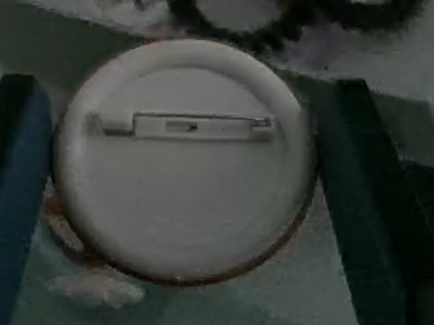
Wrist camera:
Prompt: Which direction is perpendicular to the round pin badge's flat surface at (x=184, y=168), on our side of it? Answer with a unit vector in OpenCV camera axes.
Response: [0.08, -0.29, -0.95]

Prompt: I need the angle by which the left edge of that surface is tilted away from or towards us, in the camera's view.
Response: towards by 3 degrees

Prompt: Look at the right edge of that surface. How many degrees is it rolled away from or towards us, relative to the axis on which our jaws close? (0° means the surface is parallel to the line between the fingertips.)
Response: away by 3 degrees

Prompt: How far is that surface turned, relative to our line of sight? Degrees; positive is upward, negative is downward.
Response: 16

